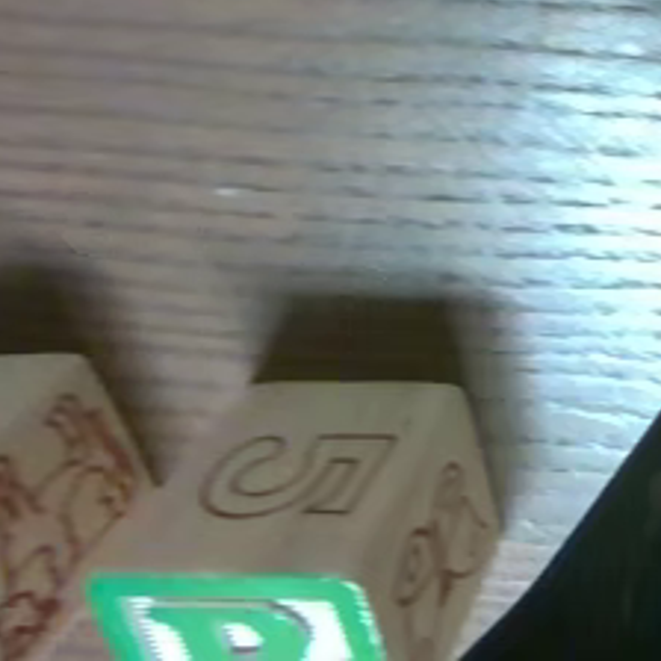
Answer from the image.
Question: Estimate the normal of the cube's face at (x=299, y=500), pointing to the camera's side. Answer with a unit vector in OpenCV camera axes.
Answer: [-0.24, -0.81, -0.54]

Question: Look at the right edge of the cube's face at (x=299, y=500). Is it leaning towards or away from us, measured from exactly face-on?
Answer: Towards us

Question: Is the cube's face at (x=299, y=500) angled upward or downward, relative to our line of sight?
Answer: Upward

